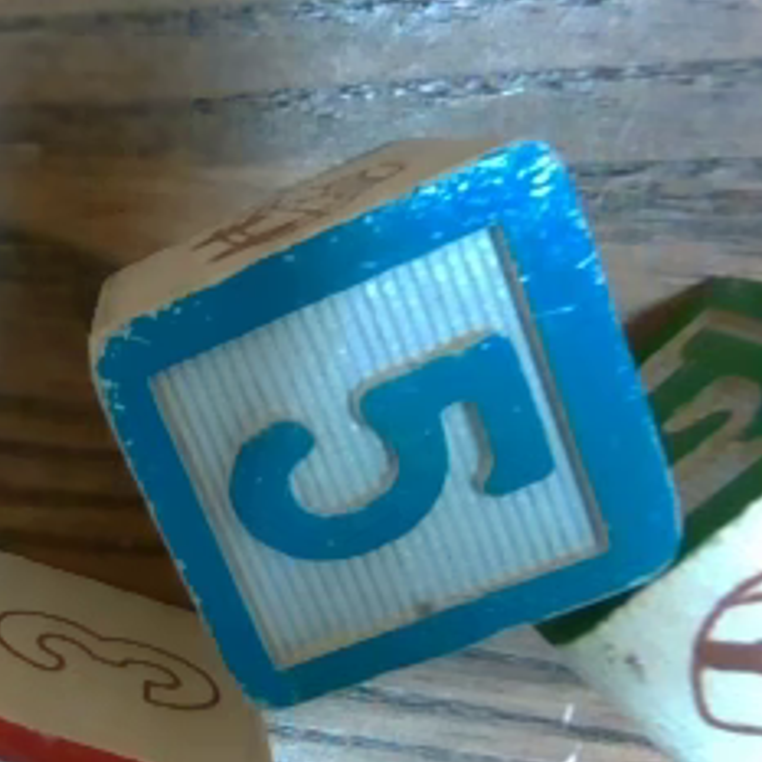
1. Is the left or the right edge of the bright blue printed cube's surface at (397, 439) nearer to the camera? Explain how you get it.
Normal (right, down, forward): [0.19, 0.21, -0.96]
Result: the left edge
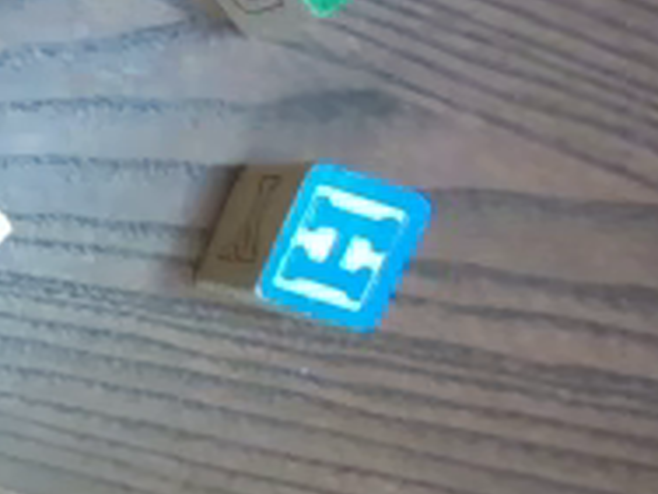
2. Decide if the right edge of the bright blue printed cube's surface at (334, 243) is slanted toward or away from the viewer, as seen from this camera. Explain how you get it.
Normal (right, down, forward): [0.48, 0.10, -0.87]
Result: away from the viewer
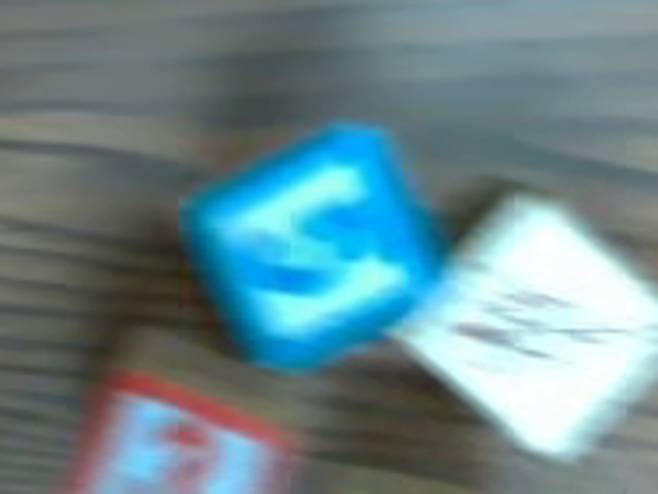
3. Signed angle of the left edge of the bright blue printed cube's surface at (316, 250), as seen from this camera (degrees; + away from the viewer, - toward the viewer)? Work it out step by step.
Normal (right, down, forward): [0.01, 0.12, -0.99]
Result: 0
